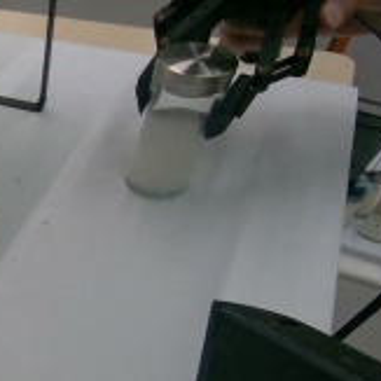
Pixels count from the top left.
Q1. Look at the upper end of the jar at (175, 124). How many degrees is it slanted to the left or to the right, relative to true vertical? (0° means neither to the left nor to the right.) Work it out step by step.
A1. Ends: upper (202, 43); lower (151, 197)
Axis, lower to upper (right, down, forward): (0.26, -0.82, -0.51)
Up: (0.25, -0.78, -0.57)
Result: 0 degrees.

